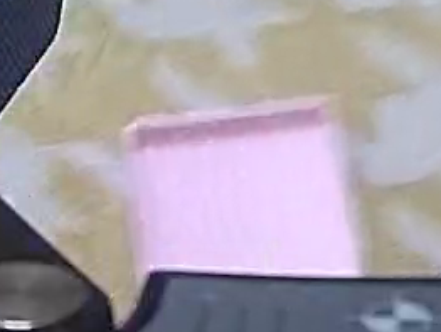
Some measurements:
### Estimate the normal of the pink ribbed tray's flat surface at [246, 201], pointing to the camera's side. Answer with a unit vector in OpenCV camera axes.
[-0.13, -0.38, -0.91]

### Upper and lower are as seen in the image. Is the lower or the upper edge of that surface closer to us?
lower

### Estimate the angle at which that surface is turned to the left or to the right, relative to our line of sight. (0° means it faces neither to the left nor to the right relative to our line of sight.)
left by 7°

